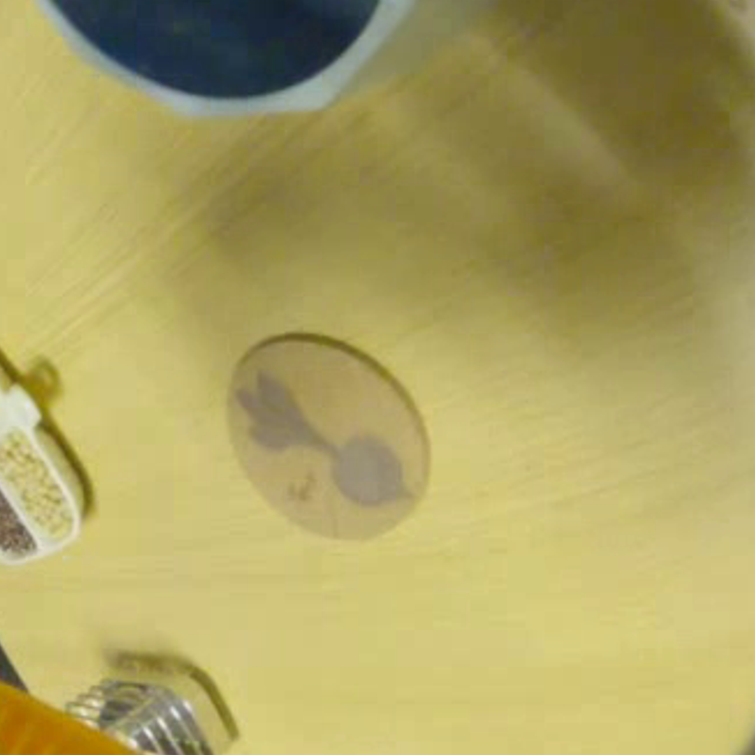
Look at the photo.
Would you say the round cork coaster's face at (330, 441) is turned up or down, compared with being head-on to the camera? down
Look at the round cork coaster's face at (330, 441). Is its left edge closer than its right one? no
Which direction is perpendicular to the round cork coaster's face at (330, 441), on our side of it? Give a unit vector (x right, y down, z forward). x=-0.41, y=0.39, z=-0.83
